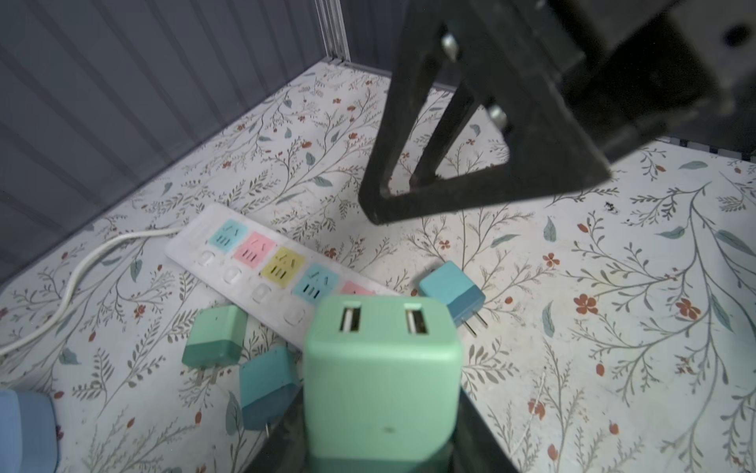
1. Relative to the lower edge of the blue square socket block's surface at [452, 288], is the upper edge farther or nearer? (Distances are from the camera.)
farther
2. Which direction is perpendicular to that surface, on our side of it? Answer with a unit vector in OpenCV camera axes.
[-0.17, -0.59, -0.79]
